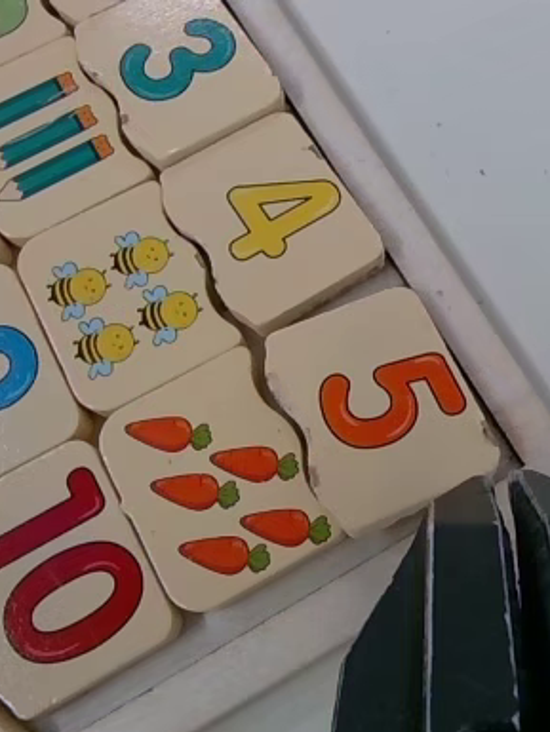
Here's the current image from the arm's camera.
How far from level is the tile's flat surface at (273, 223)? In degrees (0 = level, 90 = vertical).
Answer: 3°
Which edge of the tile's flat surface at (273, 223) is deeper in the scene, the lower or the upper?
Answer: the upper edge
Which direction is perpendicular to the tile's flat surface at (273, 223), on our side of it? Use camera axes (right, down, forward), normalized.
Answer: [-0.22, -0.40, -0.89]
